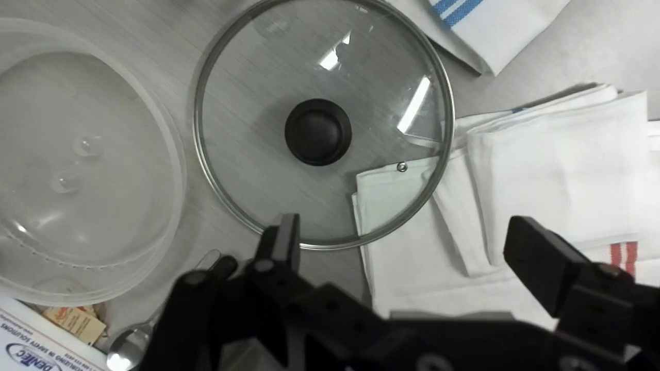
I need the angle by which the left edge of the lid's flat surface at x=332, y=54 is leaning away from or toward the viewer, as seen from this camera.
Away by 3°.
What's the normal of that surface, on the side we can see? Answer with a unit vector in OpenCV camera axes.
(-0.06, 0.26, -0.96)
